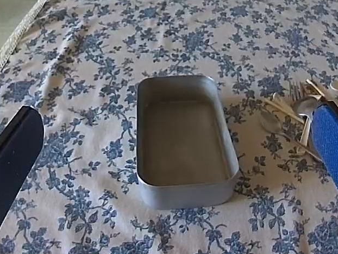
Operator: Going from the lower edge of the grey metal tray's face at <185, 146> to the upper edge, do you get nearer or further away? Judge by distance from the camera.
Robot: Further away.
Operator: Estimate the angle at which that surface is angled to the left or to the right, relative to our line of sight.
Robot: 0°.
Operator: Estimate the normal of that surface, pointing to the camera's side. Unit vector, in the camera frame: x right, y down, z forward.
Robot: x=-0.03, y=-0.68, z=-0.73
